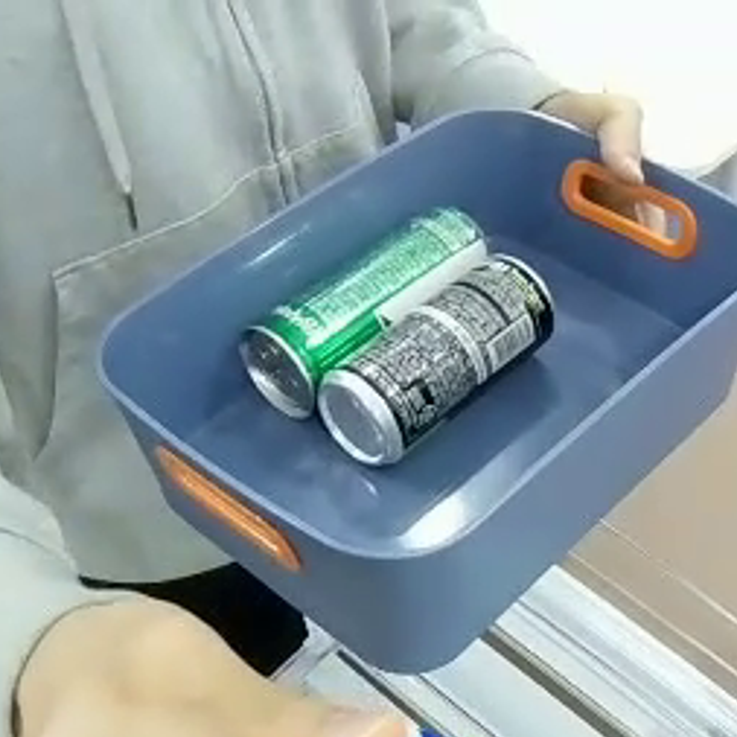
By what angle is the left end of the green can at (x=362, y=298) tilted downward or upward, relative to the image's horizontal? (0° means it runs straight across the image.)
downward by 35 deg
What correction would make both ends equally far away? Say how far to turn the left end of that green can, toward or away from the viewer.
turn it away from the viewer by 28 deg
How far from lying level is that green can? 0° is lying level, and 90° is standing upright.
0 deg
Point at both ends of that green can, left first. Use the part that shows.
(x=250, y=378) and (x=475, y=220)
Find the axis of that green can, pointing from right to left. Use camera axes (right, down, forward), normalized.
[-0.72, 0.55, -0.43]
